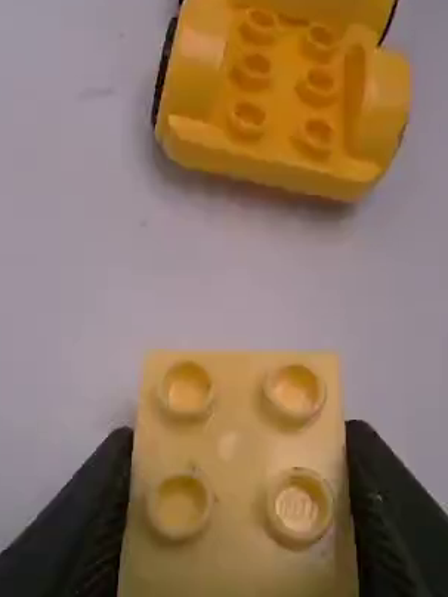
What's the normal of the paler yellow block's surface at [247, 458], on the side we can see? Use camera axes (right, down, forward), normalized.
(0.02, -0.44, -0.90)
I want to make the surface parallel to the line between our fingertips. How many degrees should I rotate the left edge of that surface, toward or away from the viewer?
turn it away from the viewer by 3 deg
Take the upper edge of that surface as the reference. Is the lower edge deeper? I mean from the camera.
nope
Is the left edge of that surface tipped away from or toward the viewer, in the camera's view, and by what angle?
toward by 3 deg
